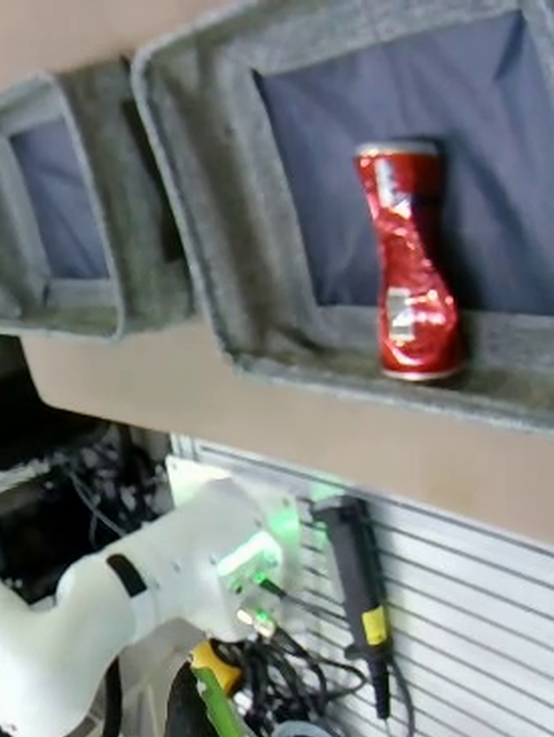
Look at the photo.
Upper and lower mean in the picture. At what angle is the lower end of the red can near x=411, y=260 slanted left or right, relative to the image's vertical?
Right by 5°

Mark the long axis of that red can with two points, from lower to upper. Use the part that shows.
x=418, y=379 and x=396, y=142

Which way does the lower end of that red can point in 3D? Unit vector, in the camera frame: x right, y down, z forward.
[0.05, 0.98, 0.18]

